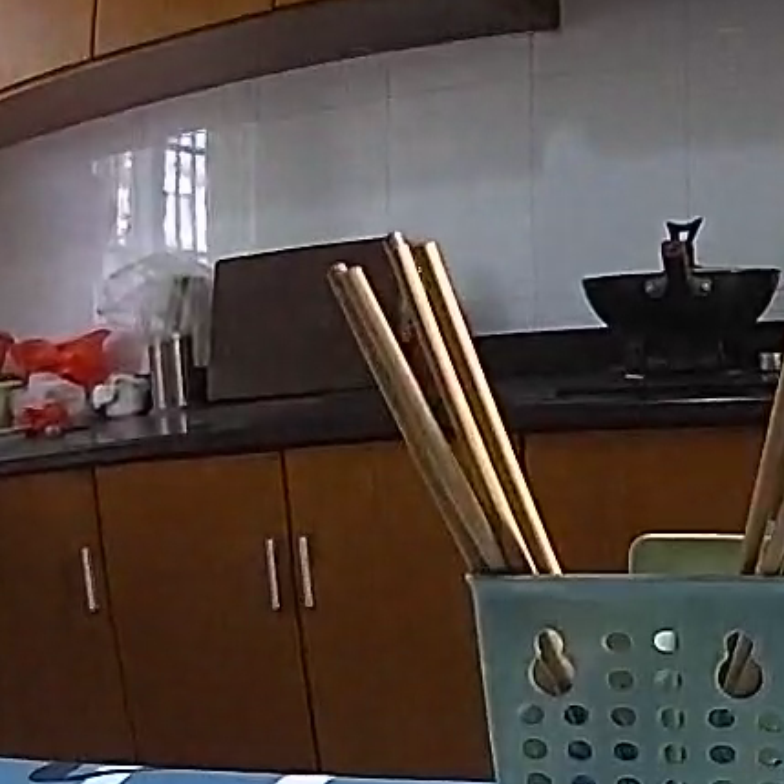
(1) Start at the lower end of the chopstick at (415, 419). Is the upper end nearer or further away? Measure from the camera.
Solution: nearer
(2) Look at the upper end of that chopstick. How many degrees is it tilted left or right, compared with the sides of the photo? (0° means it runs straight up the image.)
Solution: 26 degrees left
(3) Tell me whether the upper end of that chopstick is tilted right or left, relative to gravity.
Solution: left
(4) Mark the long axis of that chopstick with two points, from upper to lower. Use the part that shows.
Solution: (340, 262) and (495, 575)
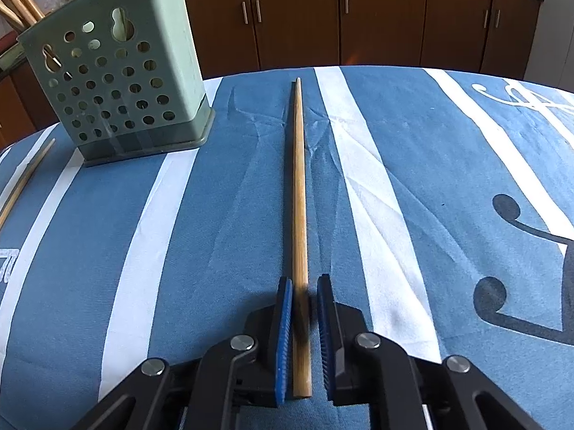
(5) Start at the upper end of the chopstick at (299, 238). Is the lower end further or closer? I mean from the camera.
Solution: closer
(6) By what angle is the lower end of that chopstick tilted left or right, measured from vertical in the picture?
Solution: 1 degree right
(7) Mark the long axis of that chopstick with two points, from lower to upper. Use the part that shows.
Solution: (302, 397) and (298, 78)
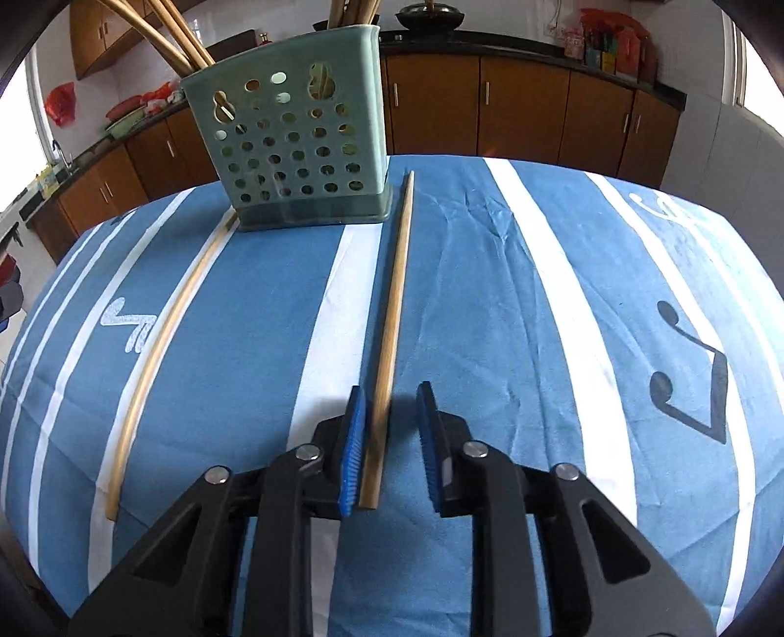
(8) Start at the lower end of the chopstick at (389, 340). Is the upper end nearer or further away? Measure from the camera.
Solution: further away
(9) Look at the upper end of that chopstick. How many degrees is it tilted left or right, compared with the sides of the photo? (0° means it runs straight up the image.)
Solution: 8 degrees right
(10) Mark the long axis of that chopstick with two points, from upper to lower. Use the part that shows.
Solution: (412, 171) and (367, 508)
